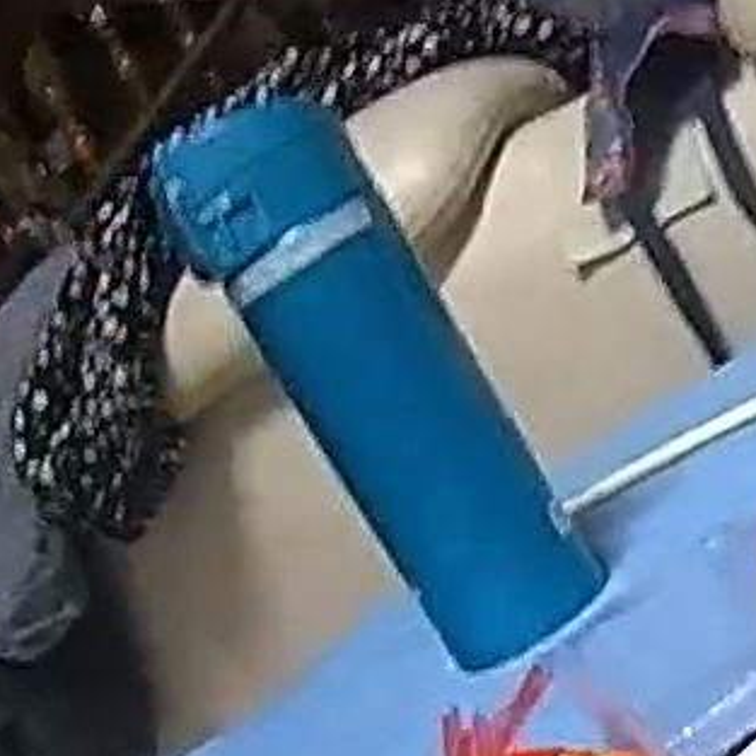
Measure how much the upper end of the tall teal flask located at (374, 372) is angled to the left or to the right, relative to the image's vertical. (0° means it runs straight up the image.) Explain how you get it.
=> Ends: upper (217, 105); lower (540, 641)
Result: 31 deg to the left
